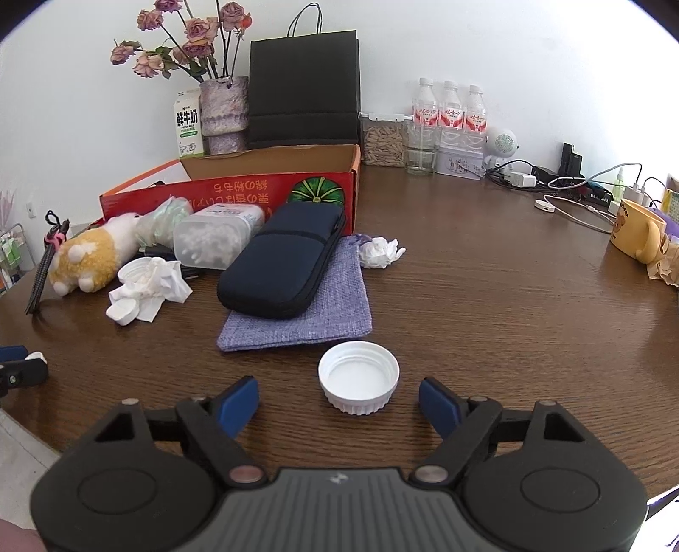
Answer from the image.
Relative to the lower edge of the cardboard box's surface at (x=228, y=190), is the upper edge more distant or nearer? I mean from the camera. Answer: Nearer
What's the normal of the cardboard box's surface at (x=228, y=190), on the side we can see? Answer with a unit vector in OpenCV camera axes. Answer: x=-0.04, y=0.49, z=-0.87
